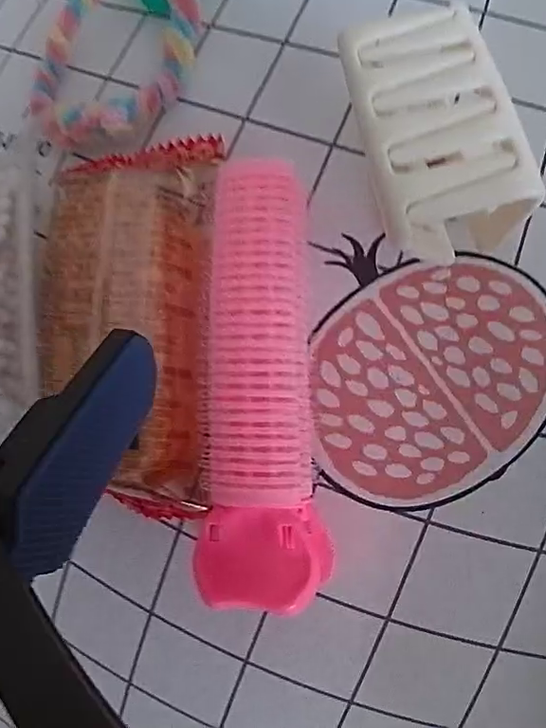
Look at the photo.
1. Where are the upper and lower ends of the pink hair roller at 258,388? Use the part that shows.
267,158 and 263,613
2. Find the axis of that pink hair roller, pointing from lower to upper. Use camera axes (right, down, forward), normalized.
(0.02, -0.99, 0.12)
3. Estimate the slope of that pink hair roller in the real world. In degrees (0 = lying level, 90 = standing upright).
2°
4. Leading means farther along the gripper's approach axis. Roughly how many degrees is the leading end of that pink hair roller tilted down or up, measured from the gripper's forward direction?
49° up
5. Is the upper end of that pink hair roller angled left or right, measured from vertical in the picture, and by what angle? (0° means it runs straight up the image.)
1° right
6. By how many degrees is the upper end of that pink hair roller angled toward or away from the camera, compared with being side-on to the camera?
5° away from the camera
